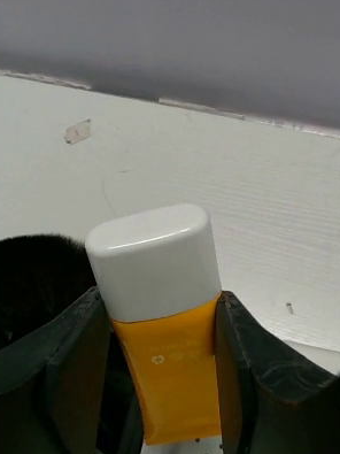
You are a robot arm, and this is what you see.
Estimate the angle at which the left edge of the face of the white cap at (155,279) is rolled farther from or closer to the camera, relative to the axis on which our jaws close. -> closer to the camera by 6 degrees
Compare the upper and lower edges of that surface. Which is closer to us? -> the upper edge
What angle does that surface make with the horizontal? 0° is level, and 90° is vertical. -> 49 degrees
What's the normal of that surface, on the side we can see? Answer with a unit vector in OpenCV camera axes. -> [0.08, 0.40, -0.91]
